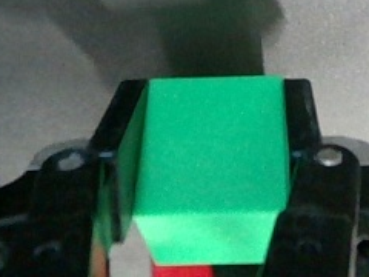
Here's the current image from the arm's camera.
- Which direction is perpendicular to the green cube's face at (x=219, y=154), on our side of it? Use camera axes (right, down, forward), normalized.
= [-0.09, -0.48, -0.87]
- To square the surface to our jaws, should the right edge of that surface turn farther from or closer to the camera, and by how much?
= turn it closer to the camera by 1°
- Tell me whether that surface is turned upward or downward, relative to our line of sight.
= up
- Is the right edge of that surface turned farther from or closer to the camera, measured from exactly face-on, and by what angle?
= closer by 3°
